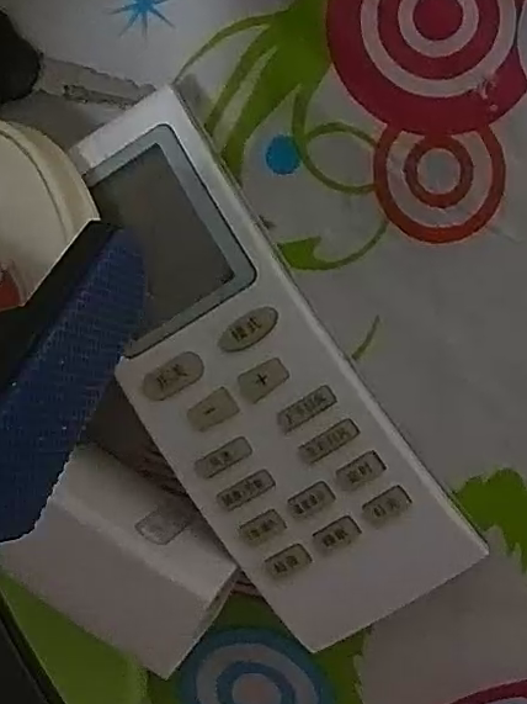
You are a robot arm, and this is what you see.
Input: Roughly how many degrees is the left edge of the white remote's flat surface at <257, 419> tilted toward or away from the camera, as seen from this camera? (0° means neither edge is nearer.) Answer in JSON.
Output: {"direction": "away", "degrees": 14}
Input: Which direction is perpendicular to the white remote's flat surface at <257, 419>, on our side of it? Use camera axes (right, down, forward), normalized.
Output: (-0.23, 0.03, -0.97)
